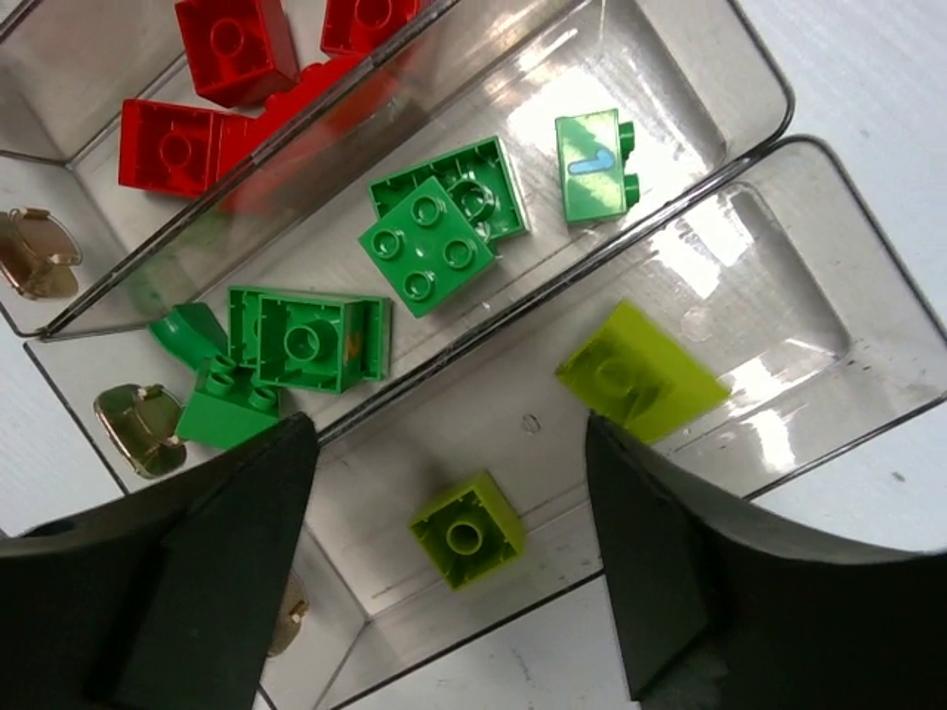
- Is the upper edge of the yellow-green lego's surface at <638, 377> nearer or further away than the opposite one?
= nearer
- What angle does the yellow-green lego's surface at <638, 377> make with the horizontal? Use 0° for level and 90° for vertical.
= 7 deg
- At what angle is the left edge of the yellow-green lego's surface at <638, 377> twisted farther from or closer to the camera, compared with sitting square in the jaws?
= farther by 15 deg
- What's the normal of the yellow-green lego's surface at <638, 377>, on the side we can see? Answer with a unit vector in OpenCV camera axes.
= [-0.27, 0.22, -0.94]
